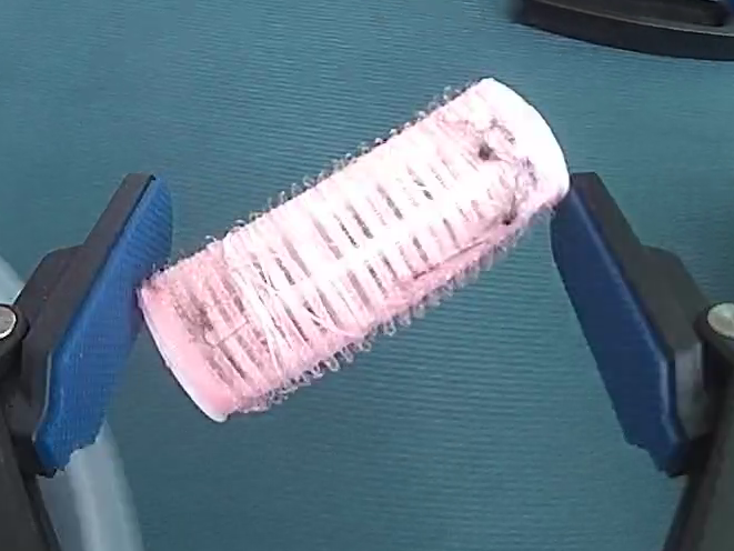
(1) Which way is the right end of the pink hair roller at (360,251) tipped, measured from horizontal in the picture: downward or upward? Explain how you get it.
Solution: Ends: right (543,119); left (171,370)
Result: Up
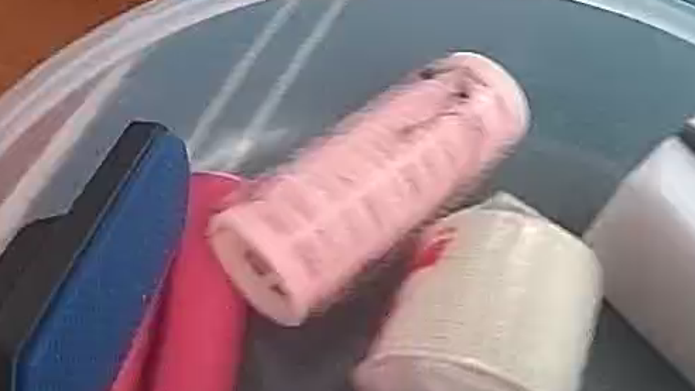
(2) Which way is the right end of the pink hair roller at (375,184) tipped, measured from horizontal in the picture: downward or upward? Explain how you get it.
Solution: Ends: right (509,74); left (238,289)
Result: Up
